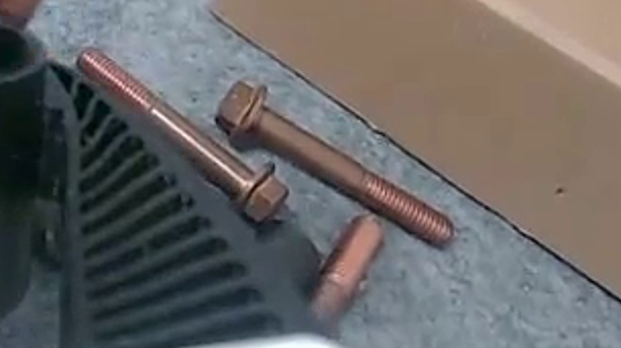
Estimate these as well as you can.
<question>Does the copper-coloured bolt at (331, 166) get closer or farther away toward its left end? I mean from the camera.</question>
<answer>closer</answer>
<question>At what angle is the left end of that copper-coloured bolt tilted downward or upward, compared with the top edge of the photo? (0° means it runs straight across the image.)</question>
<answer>31° up</answer>
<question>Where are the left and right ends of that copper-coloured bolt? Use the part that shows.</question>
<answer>(221, 101) and (452, 237)</answer>
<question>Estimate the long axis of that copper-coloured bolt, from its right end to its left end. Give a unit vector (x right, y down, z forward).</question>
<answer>[-0.84, -0.48, -0.26]</answer>
